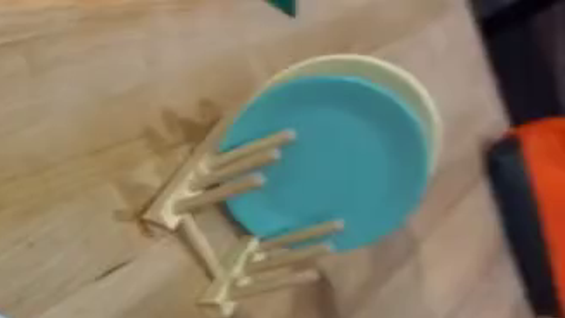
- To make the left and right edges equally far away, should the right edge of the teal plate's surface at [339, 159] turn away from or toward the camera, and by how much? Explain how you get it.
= Normal (right, down, forward): [-0.17, 0.42, -0.89]
Result: Turn it 7 degrees away from the camera
